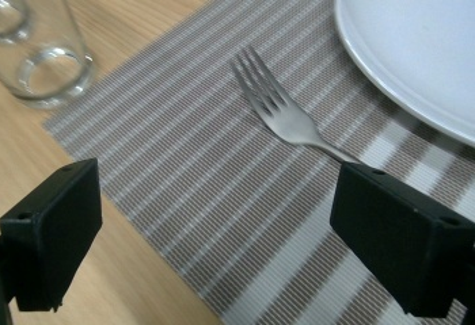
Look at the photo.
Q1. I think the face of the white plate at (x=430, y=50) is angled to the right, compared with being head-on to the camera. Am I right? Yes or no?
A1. Yes

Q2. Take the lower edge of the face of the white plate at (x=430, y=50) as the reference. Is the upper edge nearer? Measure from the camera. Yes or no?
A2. No

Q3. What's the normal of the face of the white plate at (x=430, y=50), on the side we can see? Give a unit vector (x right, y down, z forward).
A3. [0.12, -0.46, -0.88]

